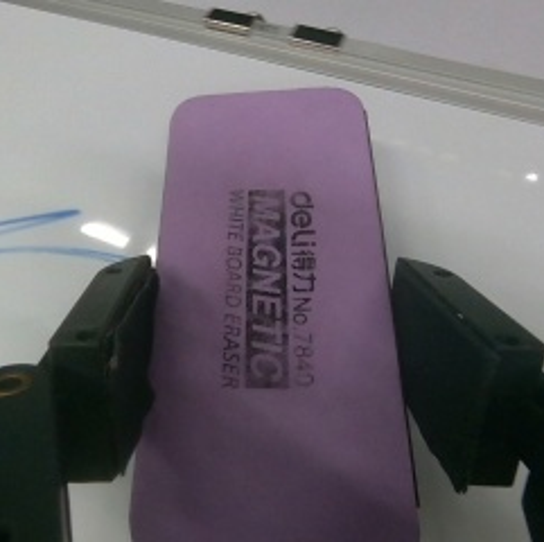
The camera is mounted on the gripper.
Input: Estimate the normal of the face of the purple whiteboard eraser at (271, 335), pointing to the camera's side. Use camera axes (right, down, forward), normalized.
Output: x=-0.04, y=-0.41, z=-0.91
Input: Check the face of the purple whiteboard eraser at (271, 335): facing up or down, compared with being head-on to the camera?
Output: up
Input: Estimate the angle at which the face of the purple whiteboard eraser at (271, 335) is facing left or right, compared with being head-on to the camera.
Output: 2° left
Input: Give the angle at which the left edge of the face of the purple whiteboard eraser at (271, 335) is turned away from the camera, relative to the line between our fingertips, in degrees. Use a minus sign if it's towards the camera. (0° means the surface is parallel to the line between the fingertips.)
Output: 8
